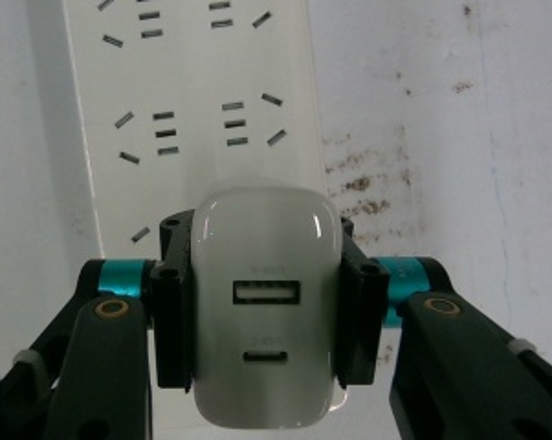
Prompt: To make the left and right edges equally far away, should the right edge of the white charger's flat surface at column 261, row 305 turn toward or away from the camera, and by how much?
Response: turn it 6 degrees toward the camera

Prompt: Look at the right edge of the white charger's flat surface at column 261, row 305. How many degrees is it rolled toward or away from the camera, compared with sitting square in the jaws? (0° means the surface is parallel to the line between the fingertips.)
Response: 1 degree toward

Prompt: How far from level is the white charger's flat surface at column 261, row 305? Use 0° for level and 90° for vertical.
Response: 4 degrees

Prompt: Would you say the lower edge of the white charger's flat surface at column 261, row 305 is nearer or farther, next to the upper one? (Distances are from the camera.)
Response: farther

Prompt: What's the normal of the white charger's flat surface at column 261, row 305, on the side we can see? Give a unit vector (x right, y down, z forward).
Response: [0.14, 0.13, -0.98]

